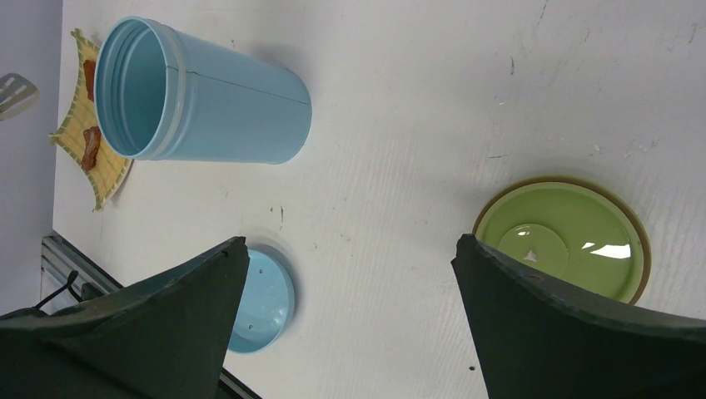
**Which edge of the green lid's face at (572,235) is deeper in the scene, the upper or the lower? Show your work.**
Normal (right, down, forward): (-0.52, 0.10, -0.85)
Result: lower

